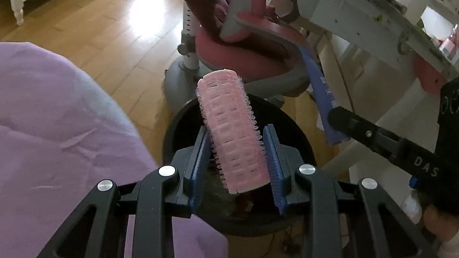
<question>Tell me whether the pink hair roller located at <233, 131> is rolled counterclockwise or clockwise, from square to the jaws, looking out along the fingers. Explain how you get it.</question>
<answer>Ends: upper <215, 71>; lower <252, 190>
Axis, lower to upper (right, down, forward): x=-0.28, y=-0.93, z=0.23
Fingers: x=0.02, y=-0.48, z=0.88
Result: Counterclockwise.</answer>
